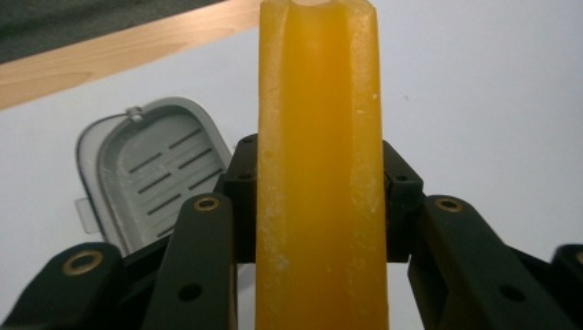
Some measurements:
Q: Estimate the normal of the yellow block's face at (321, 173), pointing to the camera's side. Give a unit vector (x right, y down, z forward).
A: (0.01, -0.16, -0.99)
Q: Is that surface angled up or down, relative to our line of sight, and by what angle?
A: 8 degrees up
